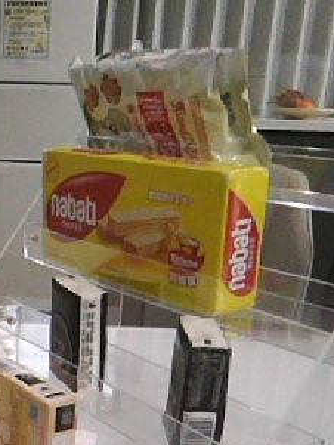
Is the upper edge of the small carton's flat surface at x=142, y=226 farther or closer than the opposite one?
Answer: closer
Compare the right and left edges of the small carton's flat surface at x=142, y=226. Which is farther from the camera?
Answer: left
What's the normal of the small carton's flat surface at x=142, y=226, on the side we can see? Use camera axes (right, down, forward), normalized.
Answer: [-0.72, 0.09, -0.69]
